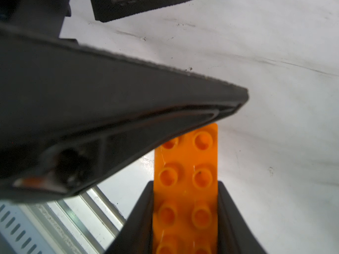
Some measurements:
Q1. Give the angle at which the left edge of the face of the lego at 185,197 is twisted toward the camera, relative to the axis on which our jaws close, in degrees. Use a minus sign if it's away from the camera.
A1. 0

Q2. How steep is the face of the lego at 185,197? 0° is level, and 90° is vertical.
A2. 7°

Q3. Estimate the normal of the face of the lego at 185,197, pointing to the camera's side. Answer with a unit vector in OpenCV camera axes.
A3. [-0.09, -0.02, -1.00]

